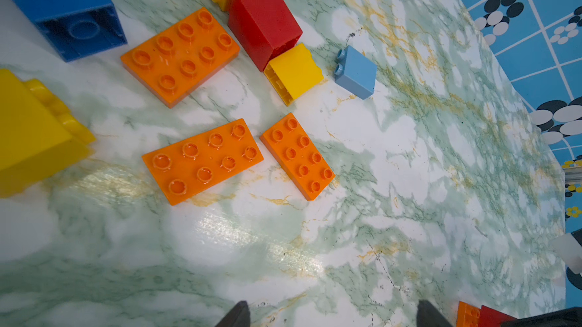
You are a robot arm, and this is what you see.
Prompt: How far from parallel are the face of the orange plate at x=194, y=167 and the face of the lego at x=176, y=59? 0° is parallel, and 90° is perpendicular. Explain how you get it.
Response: Normal (right, down, forward): x=0.41, y=-0.18, z=-0.89
Other normal: x=0.42, y=-0.15, z=-0.89
Result: 1°

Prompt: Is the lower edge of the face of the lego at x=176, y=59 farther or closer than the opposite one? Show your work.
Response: Normal (right, down, forward): x=0.42, y=-0.15, z=-0.89
Result: closer

